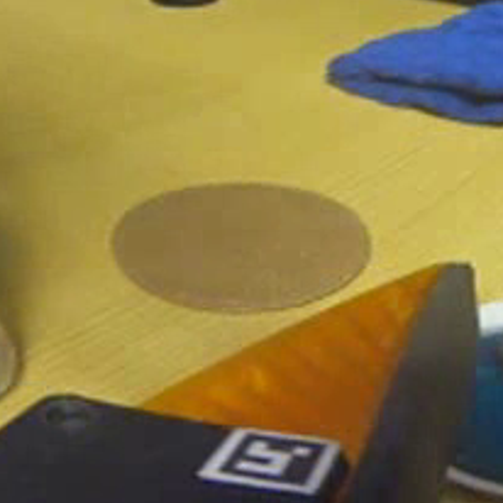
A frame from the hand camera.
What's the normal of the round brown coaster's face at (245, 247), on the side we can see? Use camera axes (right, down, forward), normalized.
(-0.10, -0.81, -0.58)
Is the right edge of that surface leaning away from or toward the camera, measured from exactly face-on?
Toward.
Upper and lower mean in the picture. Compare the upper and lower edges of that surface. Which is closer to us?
Lower.
